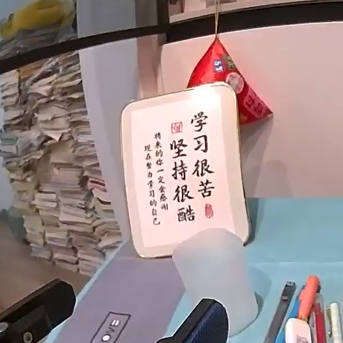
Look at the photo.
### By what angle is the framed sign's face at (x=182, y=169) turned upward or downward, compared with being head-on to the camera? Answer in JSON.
{"direction": "up", "degrees": 3}

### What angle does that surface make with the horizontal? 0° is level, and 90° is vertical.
65 degrees.

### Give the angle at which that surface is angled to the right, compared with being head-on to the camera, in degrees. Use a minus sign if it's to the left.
-17

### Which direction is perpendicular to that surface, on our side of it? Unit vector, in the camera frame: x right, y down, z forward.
(-0.32, -0.05, -0.95)

